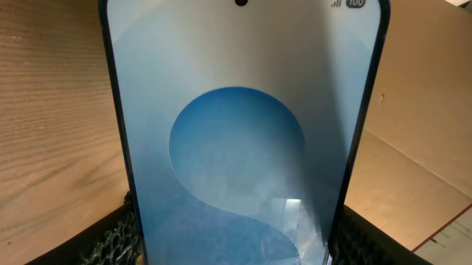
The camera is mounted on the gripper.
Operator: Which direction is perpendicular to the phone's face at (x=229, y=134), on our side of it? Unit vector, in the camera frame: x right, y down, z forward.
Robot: (-0.04, 0.33, -0.94)
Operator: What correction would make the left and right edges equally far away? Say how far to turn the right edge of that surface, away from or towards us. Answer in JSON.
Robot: {"turn": "away", "degrees": 4}
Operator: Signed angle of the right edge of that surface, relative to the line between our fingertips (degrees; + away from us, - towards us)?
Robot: -2
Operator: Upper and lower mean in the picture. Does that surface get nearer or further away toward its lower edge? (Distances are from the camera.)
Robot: Further away.
